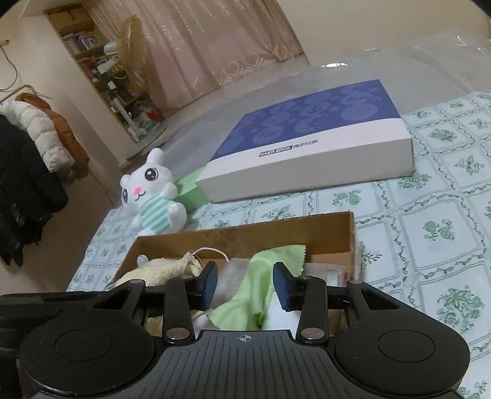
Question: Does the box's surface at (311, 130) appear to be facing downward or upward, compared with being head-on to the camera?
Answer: Up

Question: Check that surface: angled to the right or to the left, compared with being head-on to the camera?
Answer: Left

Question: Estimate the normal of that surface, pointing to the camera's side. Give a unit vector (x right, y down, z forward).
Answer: x=-0.47, y=-0.70, z=-0.54

